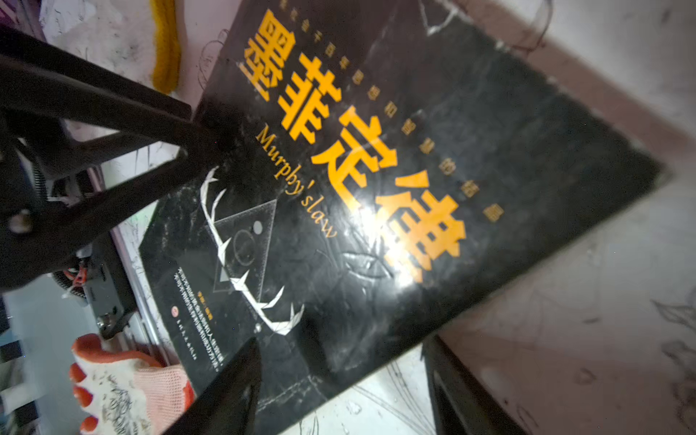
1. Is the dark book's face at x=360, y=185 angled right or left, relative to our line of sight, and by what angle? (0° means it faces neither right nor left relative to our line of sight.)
Left by 28°.
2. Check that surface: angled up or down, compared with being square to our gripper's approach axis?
Up.
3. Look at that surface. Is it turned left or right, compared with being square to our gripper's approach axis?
Left.
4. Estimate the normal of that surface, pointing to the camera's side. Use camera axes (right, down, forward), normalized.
x=-0.52, y=0.08, z=-0.85
